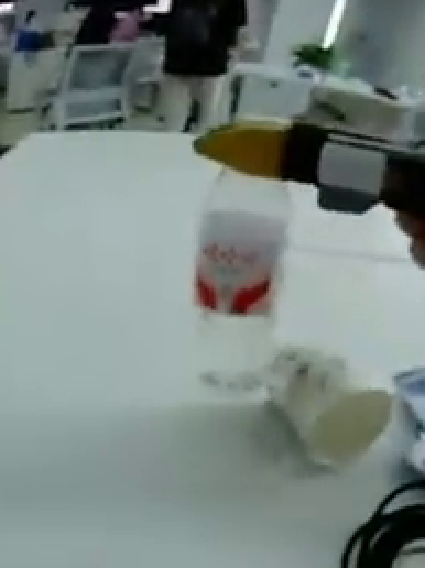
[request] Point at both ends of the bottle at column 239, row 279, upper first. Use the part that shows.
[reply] column 249, row 172 and column 233, row 387
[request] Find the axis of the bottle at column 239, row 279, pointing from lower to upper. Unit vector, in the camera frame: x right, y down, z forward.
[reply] (0.03, -0.91, -0.42)
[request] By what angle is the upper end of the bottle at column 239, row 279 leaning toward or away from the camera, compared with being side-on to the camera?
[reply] toward by 26 degrees
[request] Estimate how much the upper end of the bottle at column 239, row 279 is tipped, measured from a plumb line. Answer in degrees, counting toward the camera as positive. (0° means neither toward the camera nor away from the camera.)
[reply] -5
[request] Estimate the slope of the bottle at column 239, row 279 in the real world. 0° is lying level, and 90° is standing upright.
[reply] 83 degrees
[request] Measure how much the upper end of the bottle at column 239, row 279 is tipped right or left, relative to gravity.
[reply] left by 5 degrees
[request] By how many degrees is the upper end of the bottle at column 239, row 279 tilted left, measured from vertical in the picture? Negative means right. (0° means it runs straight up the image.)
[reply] -4
